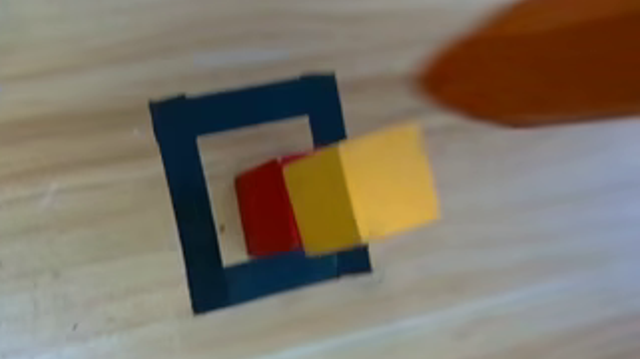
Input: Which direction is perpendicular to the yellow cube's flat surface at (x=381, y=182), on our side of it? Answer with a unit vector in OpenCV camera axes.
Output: [0.56, -0.19, -0.81]
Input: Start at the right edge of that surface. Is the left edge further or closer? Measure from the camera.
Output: closer
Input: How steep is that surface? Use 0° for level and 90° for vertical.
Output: 1°
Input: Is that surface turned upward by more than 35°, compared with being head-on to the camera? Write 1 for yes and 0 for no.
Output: 0
